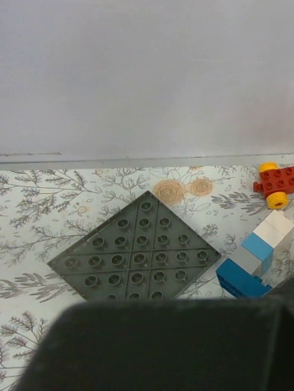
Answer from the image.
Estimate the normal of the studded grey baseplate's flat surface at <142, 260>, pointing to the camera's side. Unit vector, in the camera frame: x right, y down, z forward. x=-0.22, y=-0.44, z=-0.87
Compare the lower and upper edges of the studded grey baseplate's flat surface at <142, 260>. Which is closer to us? Lower
